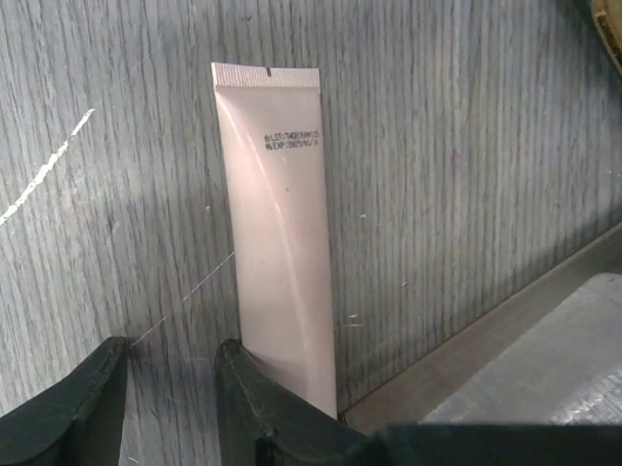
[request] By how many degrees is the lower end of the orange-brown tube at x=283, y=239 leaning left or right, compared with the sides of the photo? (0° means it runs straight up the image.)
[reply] Right by 6°
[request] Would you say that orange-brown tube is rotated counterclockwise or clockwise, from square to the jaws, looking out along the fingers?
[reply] Counterclockwise
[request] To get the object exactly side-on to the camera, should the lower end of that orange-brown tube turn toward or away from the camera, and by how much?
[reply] Turn it toward the camera by 15°
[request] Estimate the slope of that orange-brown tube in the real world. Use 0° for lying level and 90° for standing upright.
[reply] 4°
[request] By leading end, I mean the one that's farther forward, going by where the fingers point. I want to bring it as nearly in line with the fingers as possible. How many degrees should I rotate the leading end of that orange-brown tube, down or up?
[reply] Turn it down by 57°
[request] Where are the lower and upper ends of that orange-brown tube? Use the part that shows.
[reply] x=303, y=418 and x=262, y=52
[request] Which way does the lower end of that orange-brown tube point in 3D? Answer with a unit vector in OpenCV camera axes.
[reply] [0.10, 0.97, 0.23]
